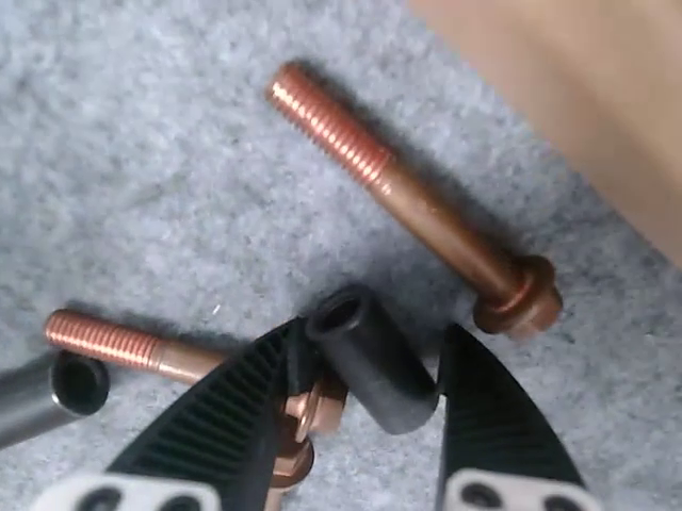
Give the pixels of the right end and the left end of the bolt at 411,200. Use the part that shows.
549,326 and 275,74
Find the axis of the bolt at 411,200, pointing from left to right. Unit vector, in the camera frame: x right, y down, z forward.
[0.75, 0.63, 0.21]
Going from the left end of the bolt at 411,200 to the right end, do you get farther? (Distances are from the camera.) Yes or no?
yes
